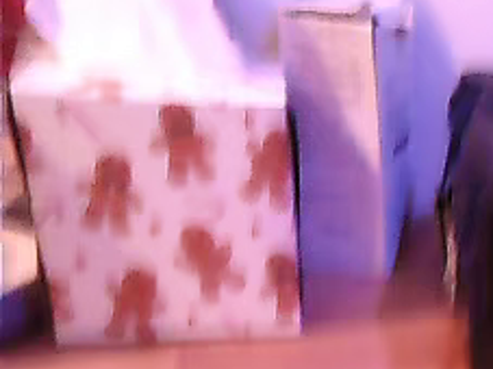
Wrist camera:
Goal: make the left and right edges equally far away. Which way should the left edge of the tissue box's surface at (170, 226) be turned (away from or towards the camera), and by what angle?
Turn it 4° towards the camera.
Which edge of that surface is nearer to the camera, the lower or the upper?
Upper.
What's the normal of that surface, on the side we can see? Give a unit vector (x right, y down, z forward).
x=-0.02, y=0.28, z=-0.96
